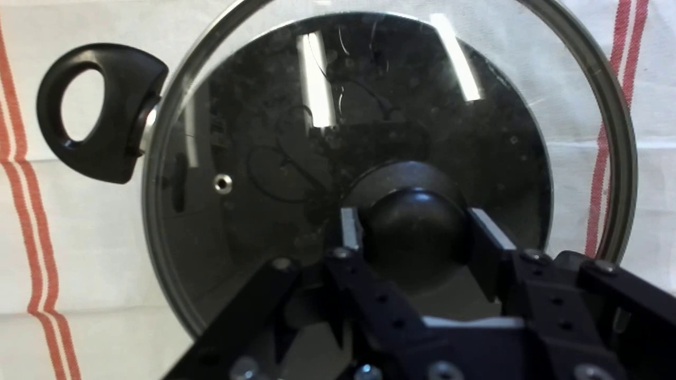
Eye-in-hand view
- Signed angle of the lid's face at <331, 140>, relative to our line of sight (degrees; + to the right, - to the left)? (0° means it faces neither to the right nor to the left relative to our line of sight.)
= 0
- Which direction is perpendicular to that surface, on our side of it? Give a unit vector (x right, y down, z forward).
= [0.02, 0.18, -0.98]
